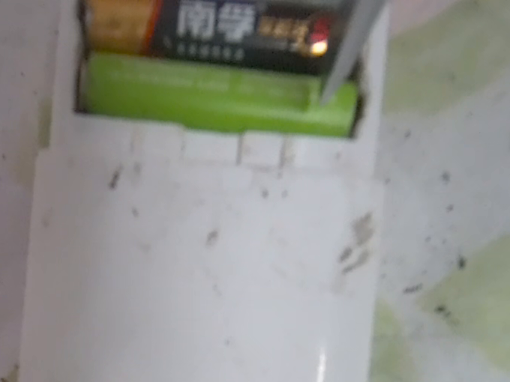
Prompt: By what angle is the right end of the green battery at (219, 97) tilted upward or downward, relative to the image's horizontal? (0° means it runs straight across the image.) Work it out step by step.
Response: Ends: right (356, 110); left (85, 84)
Result: Down by 5°

